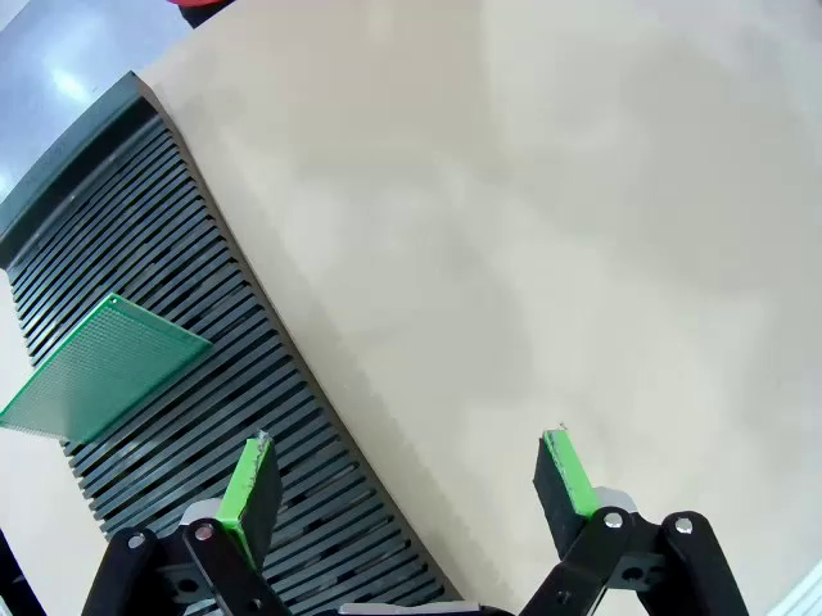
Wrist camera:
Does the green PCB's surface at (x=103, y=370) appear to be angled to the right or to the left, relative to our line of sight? right
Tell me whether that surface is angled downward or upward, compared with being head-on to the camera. down
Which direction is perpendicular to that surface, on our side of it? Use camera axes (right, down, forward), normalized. (0.51, 0.76, -0.40)
